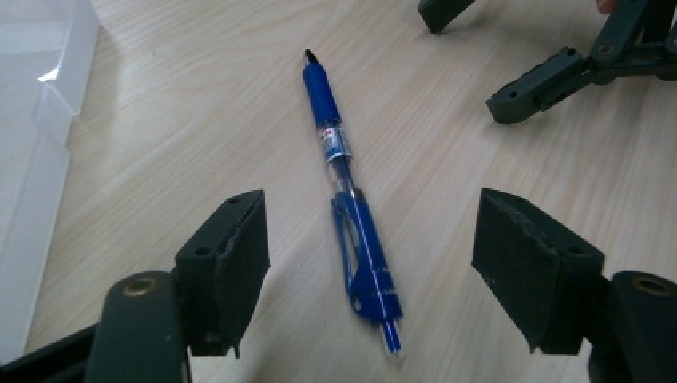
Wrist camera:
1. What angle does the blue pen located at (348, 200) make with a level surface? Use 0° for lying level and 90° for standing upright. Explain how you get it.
Ends: upper (309, 49); lower (387, 356)
Axis, lower to upper (right, down, forward): (-0.20, -0.84, 0.50)
Up: (0.10, -0.53, -0.84)
Result: 0 degrees
